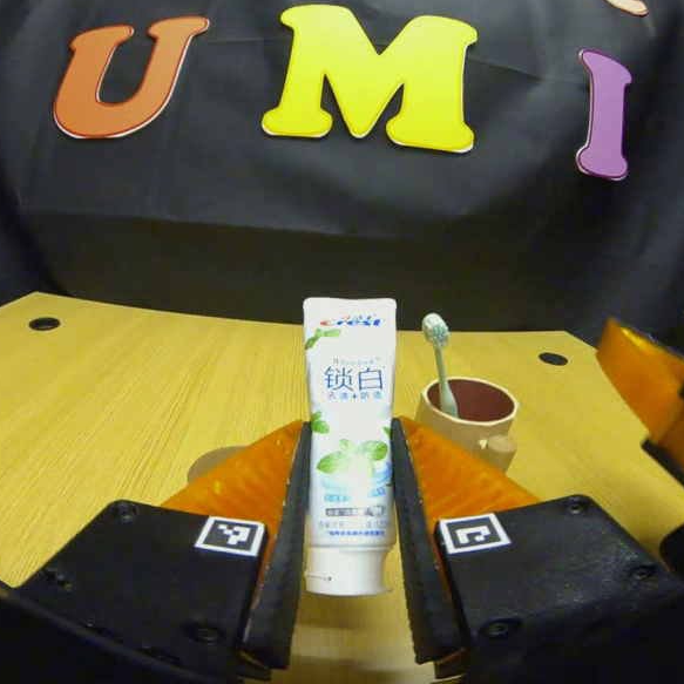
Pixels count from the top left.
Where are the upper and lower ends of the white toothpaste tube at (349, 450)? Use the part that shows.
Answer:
(351, 297) and (346, 596)
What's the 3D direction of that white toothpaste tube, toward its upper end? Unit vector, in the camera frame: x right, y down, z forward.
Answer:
[0.02, -0.96, 0.27]
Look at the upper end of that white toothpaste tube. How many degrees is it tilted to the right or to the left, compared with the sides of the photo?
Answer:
1 deg right.
